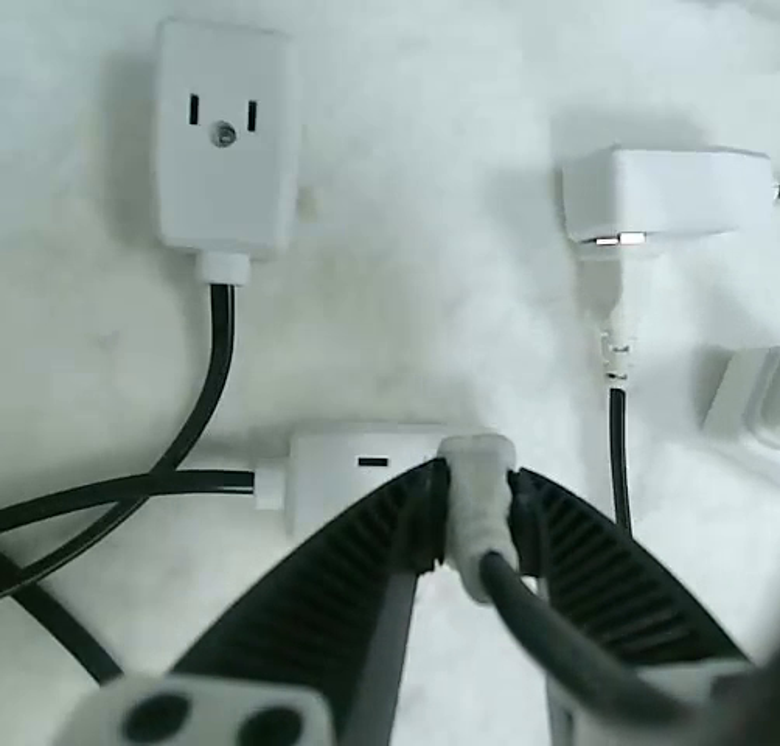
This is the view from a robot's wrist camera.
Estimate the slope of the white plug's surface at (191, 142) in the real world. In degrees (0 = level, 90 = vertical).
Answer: 8°.
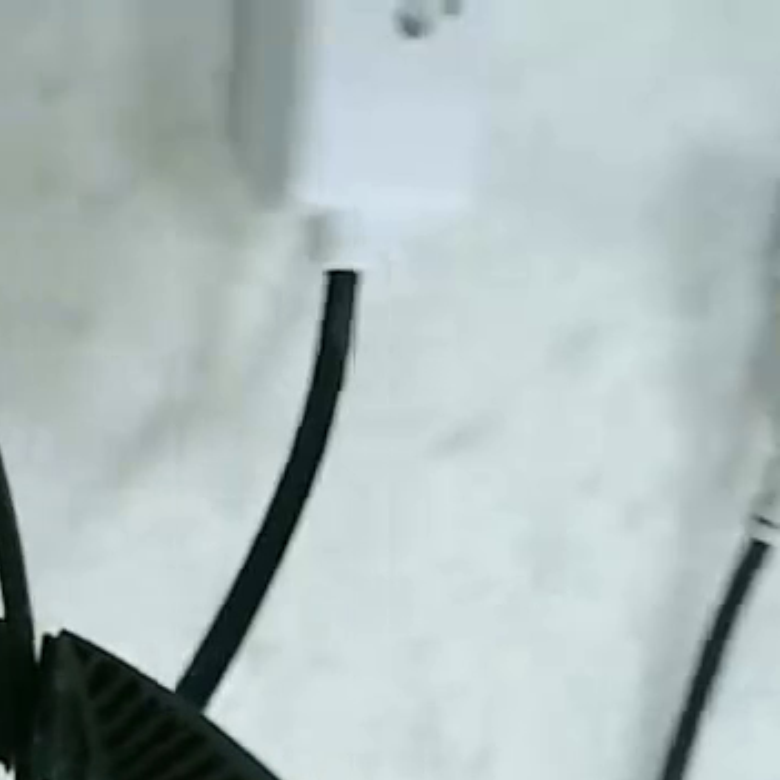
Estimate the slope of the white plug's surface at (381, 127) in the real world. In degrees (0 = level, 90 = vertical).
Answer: 4°.
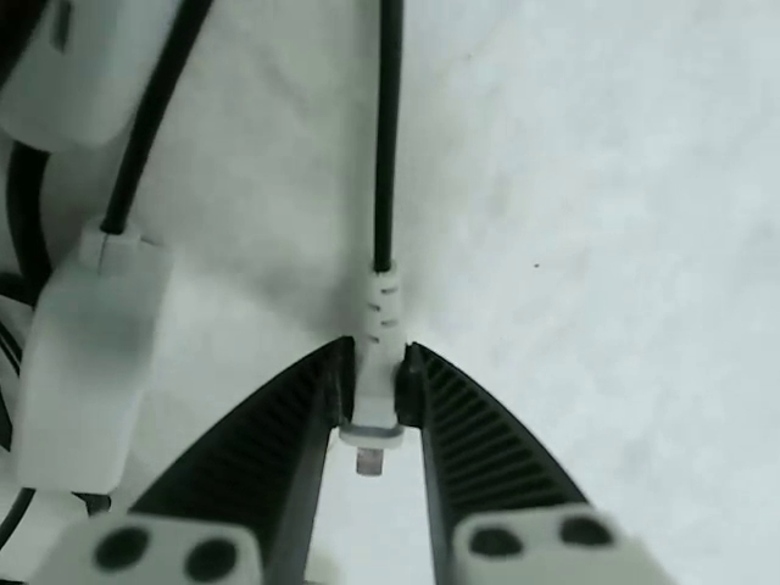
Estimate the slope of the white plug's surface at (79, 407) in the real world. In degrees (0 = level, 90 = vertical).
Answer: 21°.
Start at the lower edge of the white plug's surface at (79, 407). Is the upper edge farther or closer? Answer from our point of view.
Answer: Closer.
